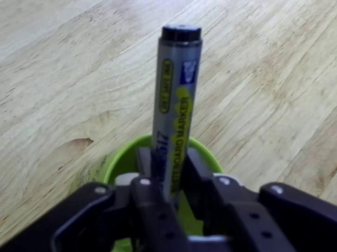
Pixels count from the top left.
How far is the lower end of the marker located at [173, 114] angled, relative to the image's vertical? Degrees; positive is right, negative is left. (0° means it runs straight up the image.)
-8
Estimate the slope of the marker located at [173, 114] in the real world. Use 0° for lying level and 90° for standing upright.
37 degrees.
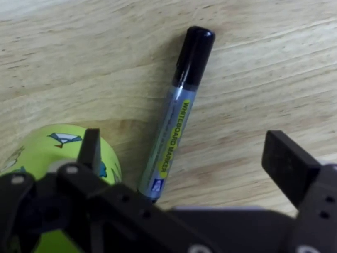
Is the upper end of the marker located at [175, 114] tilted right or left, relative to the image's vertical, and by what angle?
17 degrees right.
